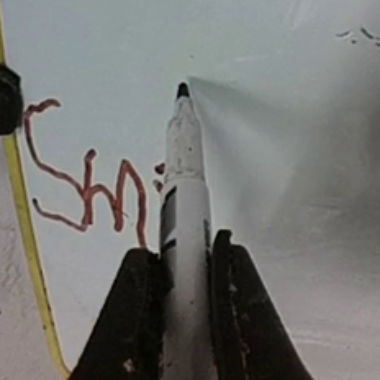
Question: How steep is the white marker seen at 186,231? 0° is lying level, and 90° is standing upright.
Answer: 31 degrees

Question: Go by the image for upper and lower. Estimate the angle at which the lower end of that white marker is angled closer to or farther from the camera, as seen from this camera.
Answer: 55 degrees closer

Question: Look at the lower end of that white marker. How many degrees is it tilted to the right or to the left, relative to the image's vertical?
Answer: 1 degree right

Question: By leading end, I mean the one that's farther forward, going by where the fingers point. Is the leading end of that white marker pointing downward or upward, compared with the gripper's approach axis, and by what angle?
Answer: 11 degrees down

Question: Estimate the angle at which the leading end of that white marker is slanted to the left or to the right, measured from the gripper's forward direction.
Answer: 0 degrees

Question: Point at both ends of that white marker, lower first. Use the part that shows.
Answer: 188,379 and 184,84

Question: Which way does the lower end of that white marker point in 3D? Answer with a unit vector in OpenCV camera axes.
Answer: x=0.01, y=0.58, z=-0.81

